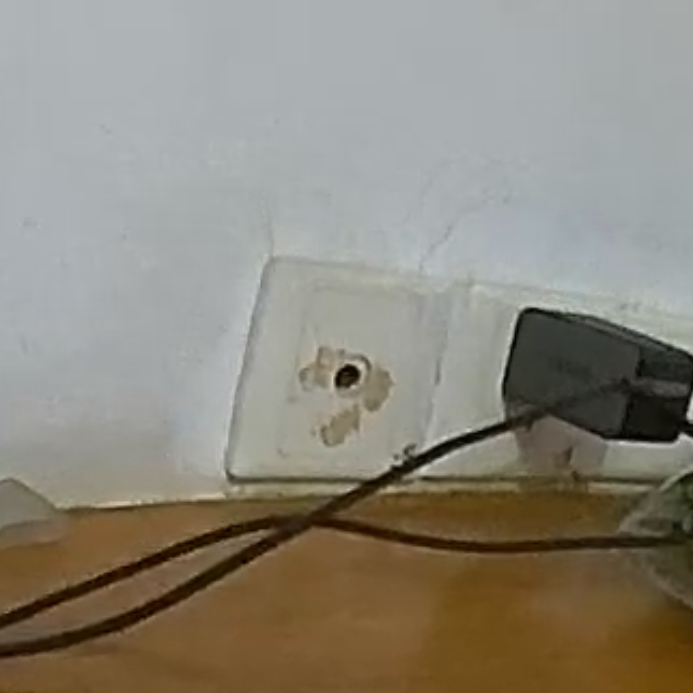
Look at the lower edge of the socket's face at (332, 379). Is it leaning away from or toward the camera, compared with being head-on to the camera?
Away from the camera.

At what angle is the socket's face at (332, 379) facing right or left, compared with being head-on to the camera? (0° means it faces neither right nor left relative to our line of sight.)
Right by 35 deg.

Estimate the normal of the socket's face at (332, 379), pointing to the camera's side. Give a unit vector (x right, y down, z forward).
(0.57, 0.20, -0.80)

